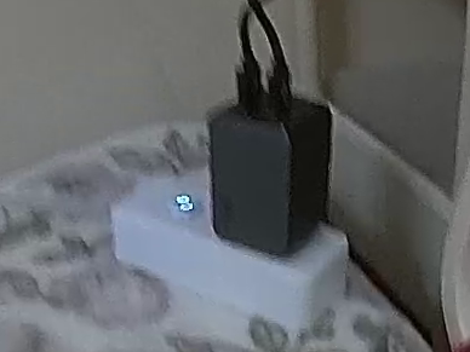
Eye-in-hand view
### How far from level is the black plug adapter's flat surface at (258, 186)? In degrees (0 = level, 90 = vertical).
89 deg

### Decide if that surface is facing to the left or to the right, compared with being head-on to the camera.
To the left

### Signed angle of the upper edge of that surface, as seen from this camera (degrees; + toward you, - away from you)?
29

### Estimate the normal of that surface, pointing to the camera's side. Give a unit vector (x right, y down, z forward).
[-0.47, 0.43, -0.78]

